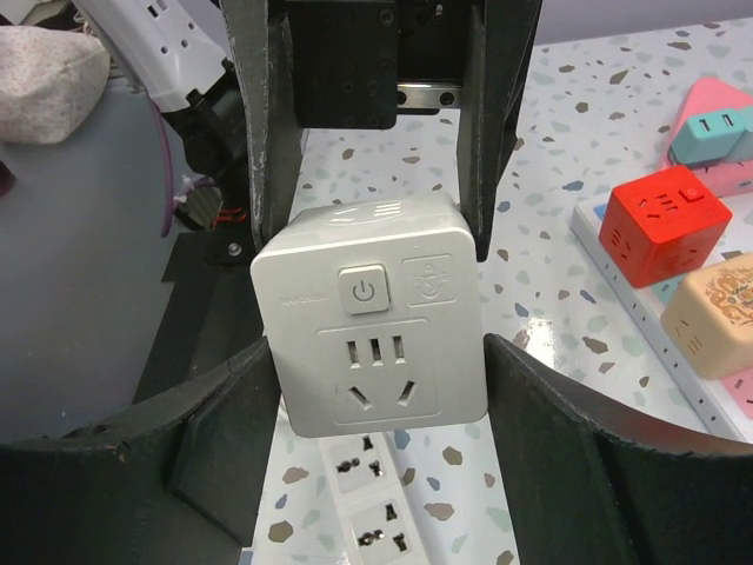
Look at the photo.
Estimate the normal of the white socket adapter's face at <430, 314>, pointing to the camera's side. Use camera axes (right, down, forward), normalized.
(-0.07, 0.32, -0.95)

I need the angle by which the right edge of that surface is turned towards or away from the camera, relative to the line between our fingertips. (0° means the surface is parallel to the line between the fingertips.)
3 degrees towards the camera.

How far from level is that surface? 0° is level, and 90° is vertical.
52 degrees.

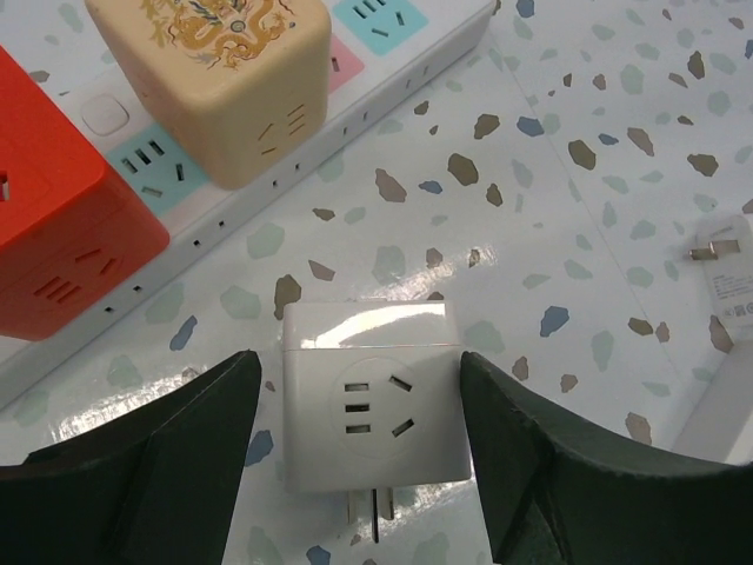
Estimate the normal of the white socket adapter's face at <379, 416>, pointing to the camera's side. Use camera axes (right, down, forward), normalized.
(0.10, -0.18, -0.98)

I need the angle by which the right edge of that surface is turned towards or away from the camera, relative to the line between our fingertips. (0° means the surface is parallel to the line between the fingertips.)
6 degrees away from the camera.

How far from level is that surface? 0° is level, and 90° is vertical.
5 degrees.

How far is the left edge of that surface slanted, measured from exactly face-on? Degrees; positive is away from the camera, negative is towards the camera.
-6

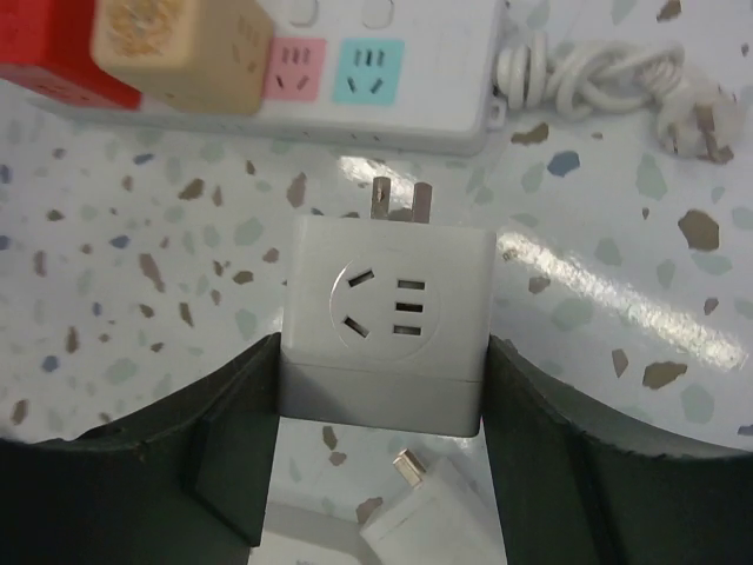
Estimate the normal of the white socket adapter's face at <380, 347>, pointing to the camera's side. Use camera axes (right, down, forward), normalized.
(-0.09, -0.06, -0.99)

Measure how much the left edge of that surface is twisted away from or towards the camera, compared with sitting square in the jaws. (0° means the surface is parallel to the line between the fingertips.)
4 degrees away from the camera.

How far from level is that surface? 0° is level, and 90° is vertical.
12 degrees.

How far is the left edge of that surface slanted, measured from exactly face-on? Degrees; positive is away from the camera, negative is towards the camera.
4

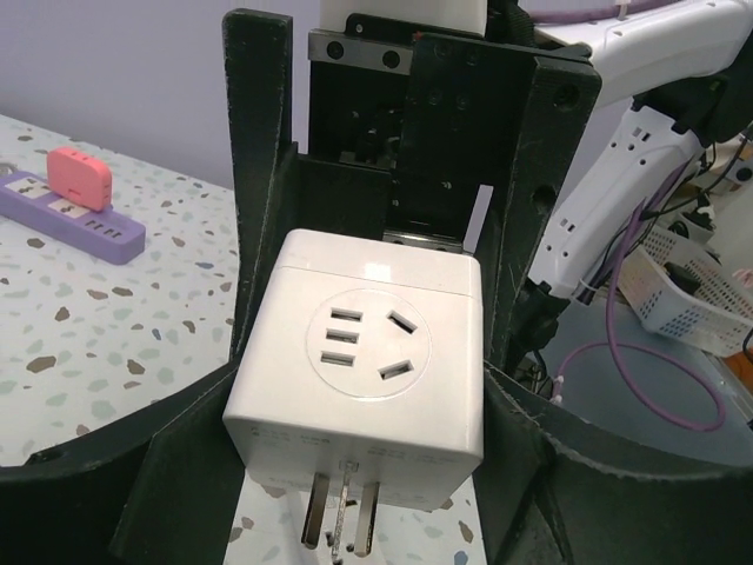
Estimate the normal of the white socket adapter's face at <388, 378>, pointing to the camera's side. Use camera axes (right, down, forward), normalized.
(0.07, -0.61, -0.79)

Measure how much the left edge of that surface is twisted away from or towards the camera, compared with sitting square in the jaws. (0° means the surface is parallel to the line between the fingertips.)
4 degrees towards the camera.

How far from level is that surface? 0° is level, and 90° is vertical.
23 degrees.

